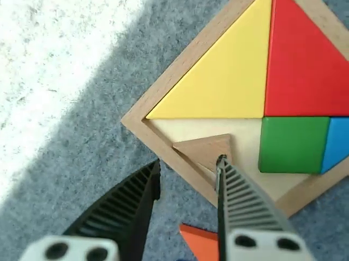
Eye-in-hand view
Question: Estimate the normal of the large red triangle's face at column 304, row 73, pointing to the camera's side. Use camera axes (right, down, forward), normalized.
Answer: [-0.10, 0.29, -0.95]

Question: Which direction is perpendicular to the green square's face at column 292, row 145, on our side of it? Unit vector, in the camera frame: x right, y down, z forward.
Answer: [-0.12, 0.31, -0.94]

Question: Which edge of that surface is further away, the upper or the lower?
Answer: the lower edge

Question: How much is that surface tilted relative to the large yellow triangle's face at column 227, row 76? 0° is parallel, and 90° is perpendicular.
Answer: 1 deg

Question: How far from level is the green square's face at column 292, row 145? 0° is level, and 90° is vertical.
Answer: 1 deg

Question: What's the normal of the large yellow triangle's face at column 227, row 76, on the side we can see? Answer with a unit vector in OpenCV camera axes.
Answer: [-0.13, 0.29, -0.95]

